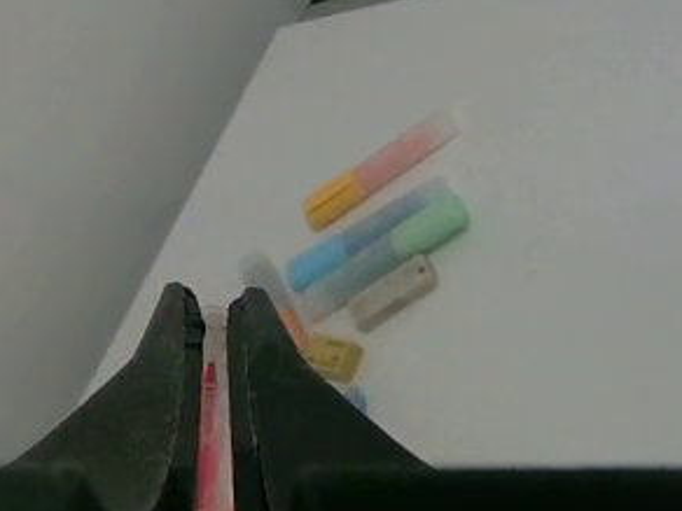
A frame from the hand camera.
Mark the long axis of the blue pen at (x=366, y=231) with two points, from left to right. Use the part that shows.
(x=288, y=281) and (x=446, y=180)
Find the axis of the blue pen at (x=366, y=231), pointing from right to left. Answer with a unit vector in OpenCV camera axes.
x=-0.81, y=0.52, z=0.28
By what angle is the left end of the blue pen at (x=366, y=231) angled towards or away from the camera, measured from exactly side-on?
14 degrees away from the camera
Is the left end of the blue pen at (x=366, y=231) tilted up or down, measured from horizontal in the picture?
Down
